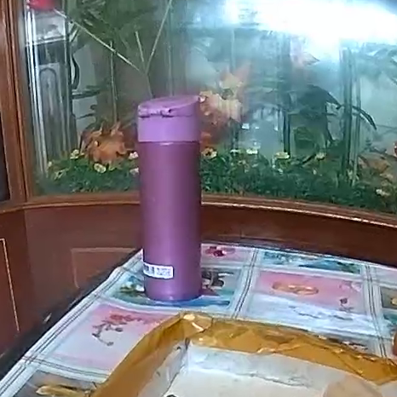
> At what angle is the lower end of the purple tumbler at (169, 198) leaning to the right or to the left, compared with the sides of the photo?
Right by 1°.
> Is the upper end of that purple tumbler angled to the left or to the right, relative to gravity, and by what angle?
Left by 1°.
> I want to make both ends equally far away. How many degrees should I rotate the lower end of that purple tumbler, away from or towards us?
Turn it towards us by 8°.
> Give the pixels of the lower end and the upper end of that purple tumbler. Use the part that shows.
(171, 301) and (166, 95)
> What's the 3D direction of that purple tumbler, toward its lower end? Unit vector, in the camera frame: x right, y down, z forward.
x=-0.01, y=0.99, z=0.13
